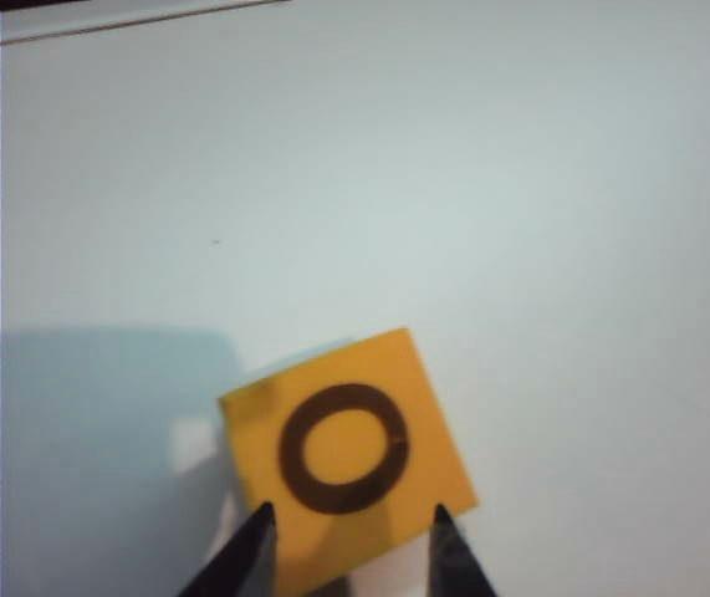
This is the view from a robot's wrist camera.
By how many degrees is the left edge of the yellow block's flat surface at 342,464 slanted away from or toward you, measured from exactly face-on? toward me by 6 deg
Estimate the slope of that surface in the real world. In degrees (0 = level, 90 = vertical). 1 deg
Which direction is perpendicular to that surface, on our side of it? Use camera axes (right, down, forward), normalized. [0.12, -0.31, -0.94]
